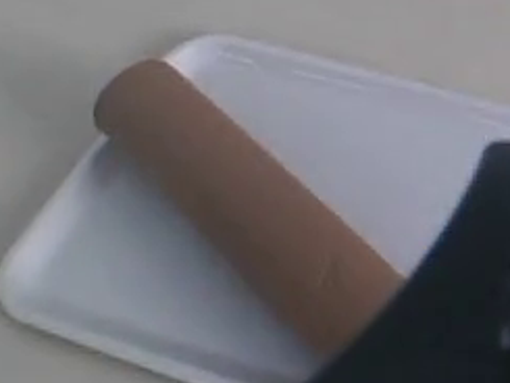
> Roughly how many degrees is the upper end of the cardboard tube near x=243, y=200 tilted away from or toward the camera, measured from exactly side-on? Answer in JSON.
{"direction": "away", "degrees": 36}
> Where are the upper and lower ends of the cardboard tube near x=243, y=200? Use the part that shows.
x=122, y=72 and x=363, y=328
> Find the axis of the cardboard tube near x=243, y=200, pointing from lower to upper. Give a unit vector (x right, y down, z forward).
(-0.57, -0.59, 0.57)
